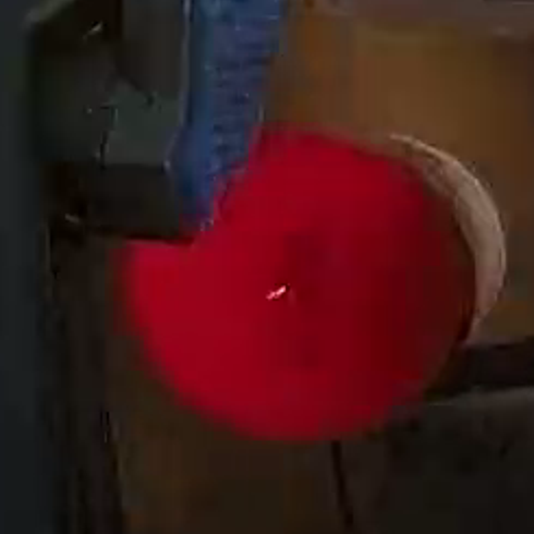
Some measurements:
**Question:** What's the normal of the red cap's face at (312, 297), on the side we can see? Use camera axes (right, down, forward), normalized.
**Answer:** [-0.19, 0.11, -0.98]

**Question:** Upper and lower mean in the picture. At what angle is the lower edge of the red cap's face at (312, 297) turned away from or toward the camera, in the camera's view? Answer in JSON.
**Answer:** {"direction": "away", "degrees": 8}

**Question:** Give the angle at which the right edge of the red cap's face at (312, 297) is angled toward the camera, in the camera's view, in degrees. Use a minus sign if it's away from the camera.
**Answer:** 9

